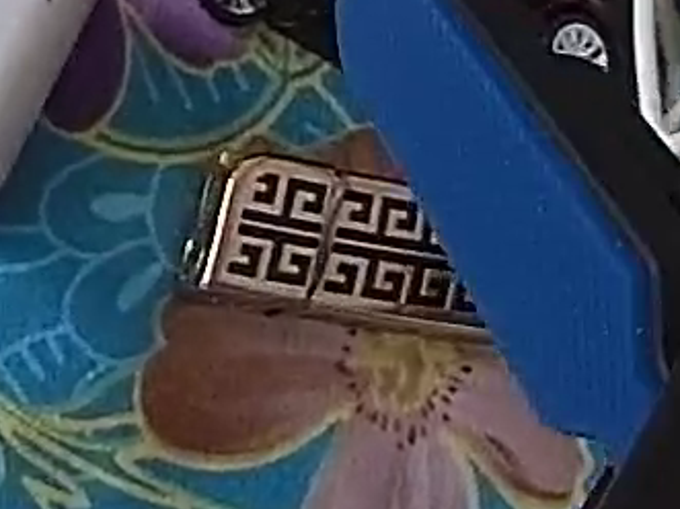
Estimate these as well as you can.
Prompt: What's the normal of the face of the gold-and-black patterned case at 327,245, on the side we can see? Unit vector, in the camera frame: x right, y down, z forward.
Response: [0.41, -0.03, -0.91]

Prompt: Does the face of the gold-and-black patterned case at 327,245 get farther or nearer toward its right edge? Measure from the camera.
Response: farther

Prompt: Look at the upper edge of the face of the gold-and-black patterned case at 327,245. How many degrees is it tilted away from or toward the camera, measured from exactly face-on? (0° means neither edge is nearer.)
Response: away from the camera by 2 deg

